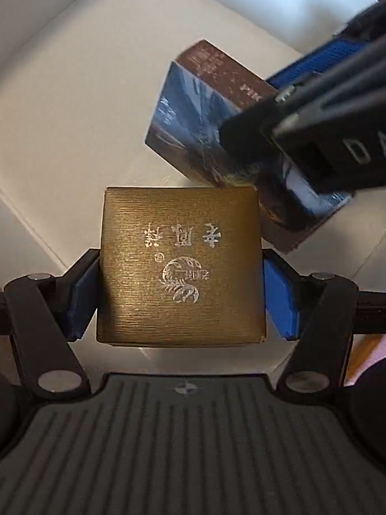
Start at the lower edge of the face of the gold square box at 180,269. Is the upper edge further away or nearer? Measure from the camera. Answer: further away
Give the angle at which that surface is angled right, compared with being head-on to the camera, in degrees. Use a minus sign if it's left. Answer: -5
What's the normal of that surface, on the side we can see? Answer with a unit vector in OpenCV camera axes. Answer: (-0.05, -0.19, -0.98)
